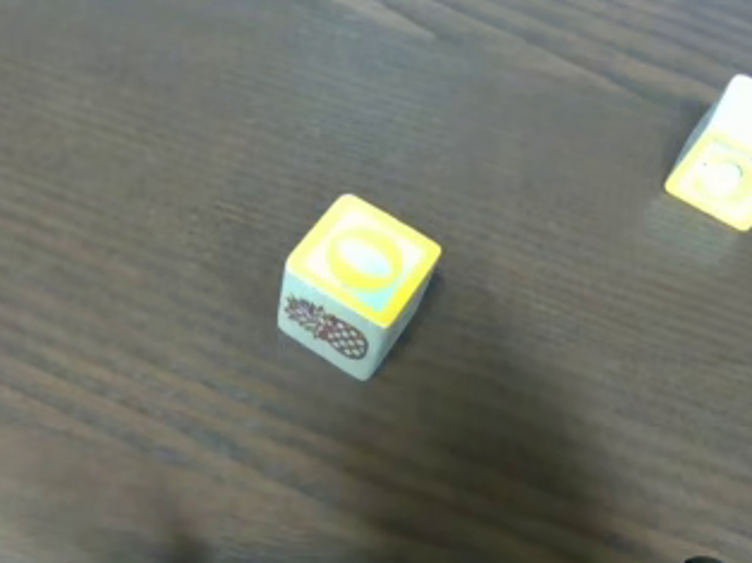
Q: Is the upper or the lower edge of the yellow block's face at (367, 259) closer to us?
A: lower
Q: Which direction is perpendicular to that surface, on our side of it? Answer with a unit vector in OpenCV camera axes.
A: [0.17, -0.52, -0.84]
